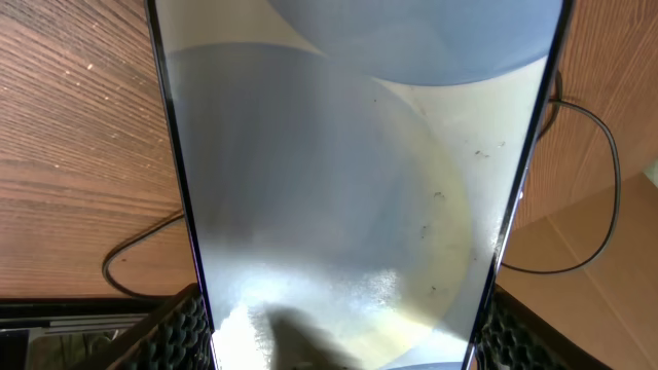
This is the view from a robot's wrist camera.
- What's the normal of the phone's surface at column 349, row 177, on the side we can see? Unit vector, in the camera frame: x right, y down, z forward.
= x=-0.04, y=0.41, z=-0.91
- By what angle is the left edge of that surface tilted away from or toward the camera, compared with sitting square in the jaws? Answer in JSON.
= {"direction": "away", "degrees": 2}
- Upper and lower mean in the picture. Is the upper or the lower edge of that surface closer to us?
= The upper edge.
